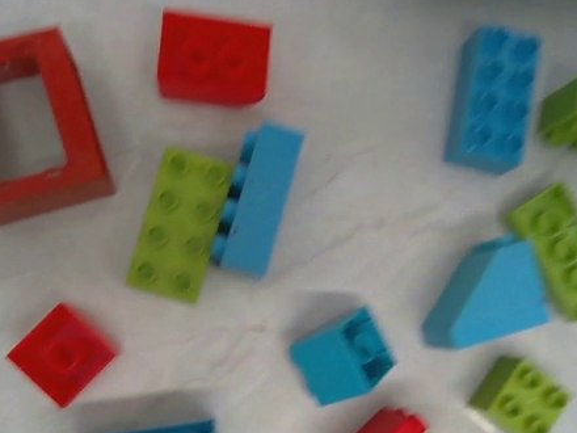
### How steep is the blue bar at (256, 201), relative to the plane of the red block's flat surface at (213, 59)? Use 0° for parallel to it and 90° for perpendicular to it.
3°.

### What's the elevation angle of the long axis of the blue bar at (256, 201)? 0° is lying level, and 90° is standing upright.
1°.

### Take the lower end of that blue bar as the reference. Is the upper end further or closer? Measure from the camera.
Further.

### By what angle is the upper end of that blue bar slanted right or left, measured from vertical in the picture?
17° right.

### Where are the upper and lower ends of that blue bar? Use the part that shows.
(279, 126) and (234, 272)

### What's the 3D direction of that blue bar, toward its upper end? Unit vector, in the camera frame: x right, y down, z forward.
(0.28, -0.93, 0.22)

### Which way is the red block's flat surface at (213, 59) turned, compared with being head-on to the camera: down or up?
Up.

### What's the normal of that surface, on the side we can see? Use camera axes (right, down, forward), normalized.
(0.18, -0.13, -0.98)

